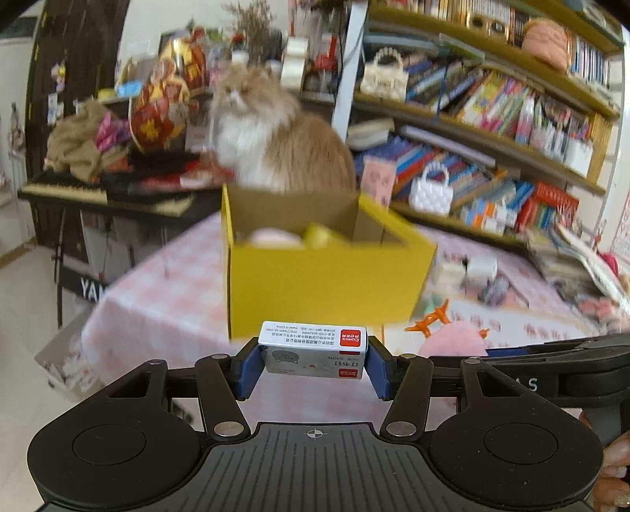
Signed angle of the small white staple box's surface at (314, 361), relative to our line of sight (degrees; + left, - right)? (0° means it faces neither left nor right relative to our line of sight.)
9

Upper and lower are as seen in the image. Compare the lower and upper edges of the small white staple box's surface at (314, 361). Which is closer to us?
The upper edge

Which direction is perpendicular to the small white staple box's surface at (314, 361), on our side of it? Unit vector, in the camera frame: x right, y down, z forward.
x=-0.12, y=0.40, z=-0.91

